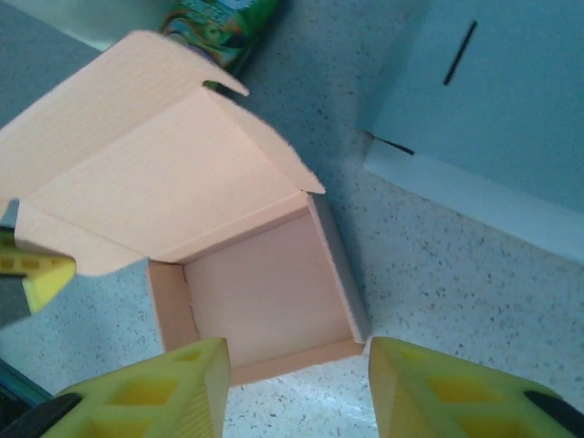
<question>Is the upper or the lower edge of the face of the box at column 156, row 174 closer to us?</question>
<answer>Upper</answer>
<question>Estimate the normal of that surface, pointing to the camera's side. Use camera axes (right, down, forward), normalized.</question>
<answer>[0.19, 0.86, -0.48]</answer>
